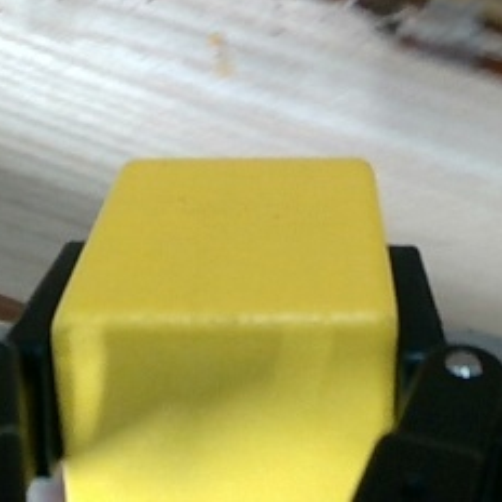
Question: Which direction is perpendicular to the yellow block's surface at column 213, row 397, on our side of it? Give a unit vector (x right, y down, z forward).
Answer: x=-0.04, y=0.52, z=-0.85

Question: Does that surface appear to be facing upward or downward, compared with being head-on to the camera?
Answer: Downward.

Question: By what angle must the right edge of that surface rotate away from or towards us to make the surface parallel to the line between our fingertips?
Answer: 0 deg.

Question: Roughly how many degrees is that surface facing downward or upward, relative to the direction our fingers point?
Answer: 7 deg downward.

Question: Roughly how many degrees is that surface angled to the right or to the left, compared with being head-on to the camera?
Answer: 6 deg to the left.

